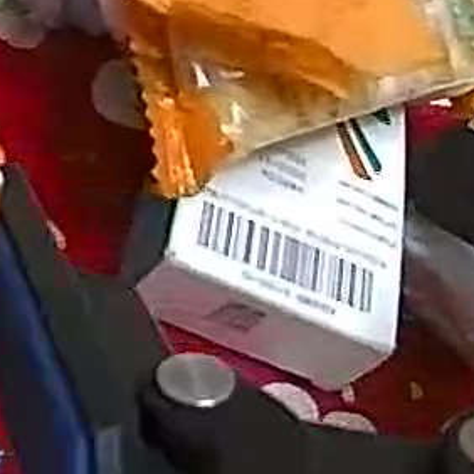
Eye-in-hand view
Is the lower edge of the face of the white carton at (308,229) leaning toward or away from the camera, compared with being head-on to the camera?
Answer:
toward
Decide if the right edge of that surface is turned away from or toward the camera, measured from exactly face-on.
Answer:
away
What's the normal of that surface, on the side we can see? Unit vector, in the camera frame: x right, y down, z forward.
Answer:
(0.53, -0.43, -0.74)
